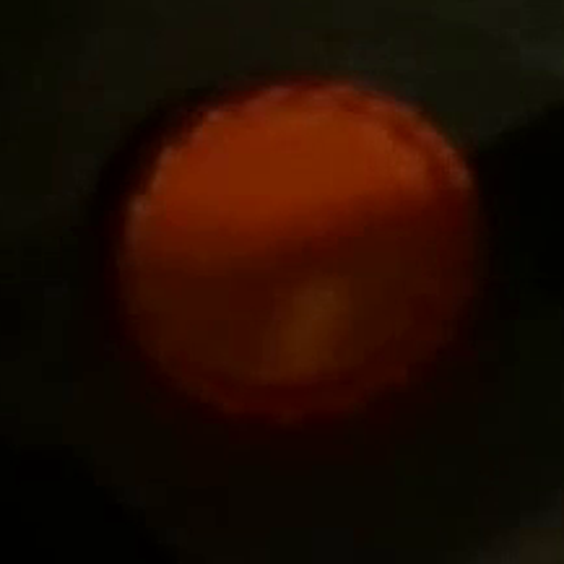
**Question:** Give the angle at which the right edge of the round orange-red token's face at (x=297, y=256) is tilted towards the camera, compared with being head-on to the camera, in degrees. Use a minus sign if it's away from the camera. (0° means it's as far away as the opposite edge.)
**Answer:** -14

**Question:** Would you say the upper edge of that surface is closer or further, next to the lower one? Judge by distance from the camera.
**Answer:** Closer.

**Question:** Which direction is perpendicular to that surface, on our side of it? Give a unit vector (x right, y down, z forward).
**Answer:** (0.21, 0.37, -0.90)

